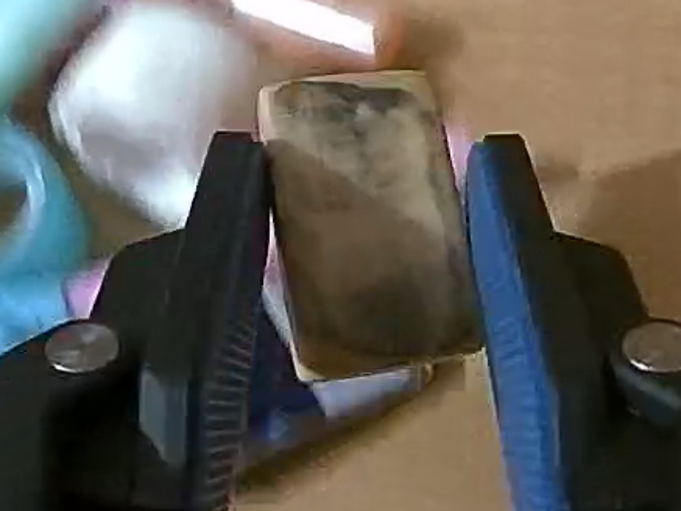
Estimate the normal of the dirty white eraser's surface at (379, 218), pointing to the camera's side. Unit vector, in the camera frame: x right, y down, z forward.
[0.04, -0.18, -0.98]
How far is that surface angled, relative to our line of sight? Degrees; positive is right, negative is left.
5
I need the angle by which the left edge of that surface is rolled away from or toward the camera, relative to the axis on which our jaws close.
toward by 3°
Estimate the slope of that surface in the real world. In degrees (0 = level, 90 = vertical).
23°
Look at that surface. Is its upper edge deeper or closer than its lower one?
deeper
